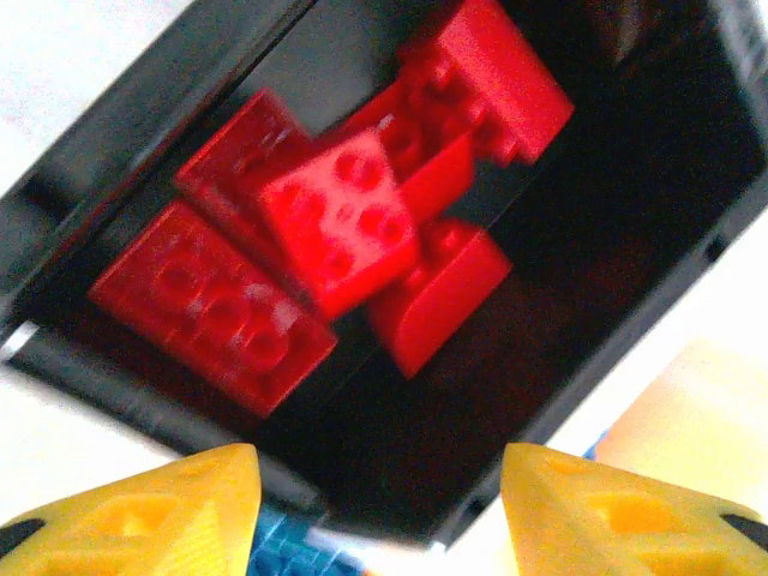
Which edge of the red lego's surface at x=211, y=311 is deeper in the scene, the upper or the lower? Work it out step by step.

Normal (right, down, forward): [0.38, 0.30, -0.88]
Result: lower

